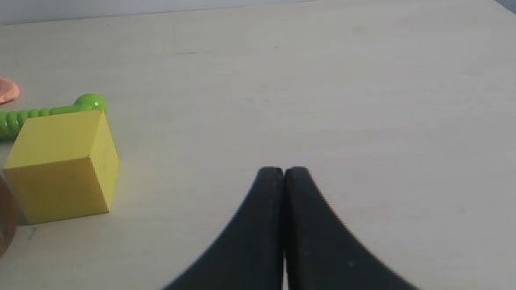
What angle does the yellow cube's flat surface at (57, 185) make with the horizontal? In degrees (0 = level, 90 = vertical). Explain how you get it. Normal (right, down, forward): [0.16, 0.63, -0.76]
Up: [-0.06, -0.75, -0.65]
Result: 89 degrees
